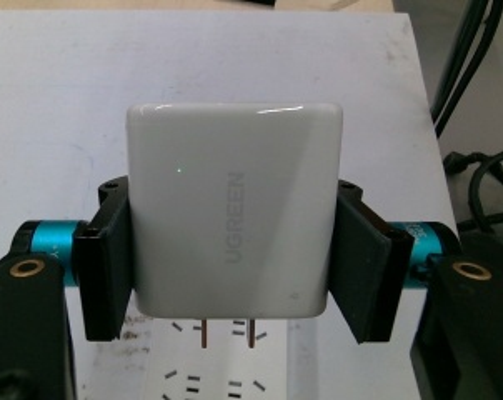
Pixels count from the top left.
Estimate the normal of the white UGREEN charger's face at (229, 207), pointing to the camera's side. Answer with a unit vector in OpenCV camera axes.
x=0.11, y=0.24, z=-0.96

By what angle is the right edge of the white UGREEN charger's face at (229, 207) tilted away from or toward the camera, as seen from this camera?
3° away.

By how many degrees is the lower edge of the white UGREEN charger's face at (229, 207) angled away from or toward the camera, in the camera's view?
15° away.

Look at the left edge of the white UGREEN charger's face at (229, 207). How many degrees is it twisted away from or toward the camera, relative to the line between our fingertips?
2° away.

